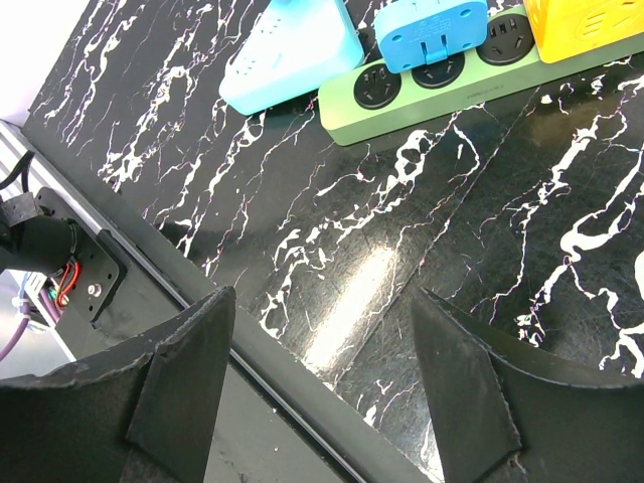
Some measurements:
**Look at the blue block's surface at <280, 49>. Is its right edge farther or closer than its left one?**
closer

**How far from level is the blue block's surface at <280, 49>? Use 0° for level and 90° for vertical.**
10 degrees

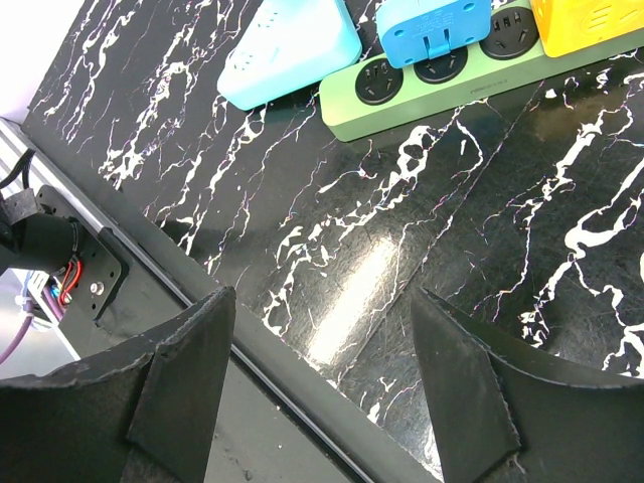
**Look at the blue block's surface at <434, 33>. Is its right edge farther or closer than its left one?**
farther

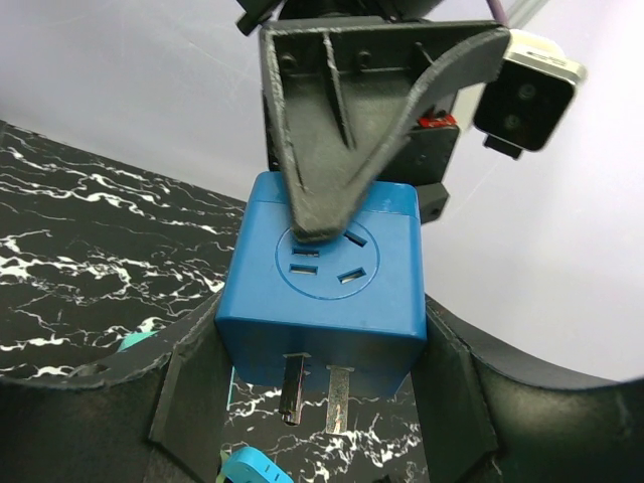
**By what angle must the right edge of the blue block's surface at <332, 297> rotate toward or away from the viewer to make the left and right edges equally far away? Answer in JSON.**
{"turn": "toward", "degrees": 2}

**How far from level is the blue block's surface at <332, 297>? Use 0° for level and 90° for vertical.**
41 degrees

